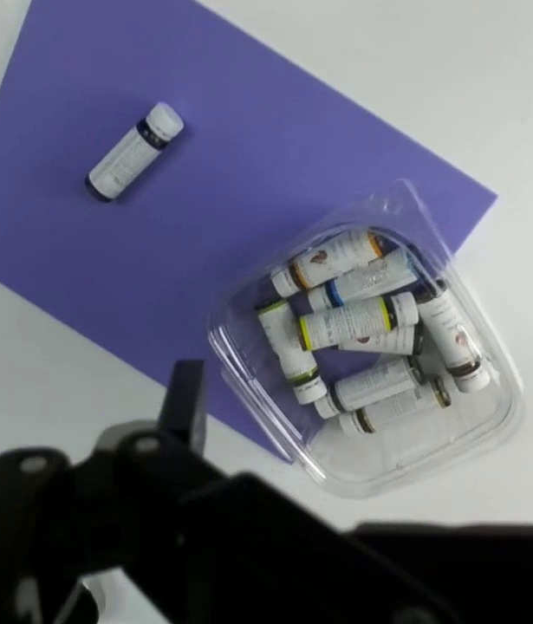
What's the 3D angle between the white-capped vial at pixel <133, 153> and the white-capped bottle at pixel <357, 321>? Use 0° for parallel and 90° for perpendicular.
26 degrees
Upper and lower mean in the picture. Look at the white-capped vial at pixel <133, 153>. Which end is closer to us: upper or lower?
upper
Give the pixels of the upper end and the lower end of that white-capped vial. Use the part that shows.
<175, 110> and <92, 195>
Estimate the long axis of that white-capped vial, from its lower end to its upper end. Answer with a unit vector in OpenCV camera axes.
x=0.73, y=-0.59, z=-0.35
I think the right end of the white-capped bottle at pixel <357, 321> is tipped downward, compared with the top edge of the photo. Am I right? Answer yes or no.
no
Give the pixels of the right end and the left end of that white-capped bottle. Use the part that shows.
<416, 305> and <299, 336>
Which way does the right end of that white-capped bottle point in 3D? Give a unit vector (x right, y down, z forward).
x=0.96, y=-0.26, z=-0.12
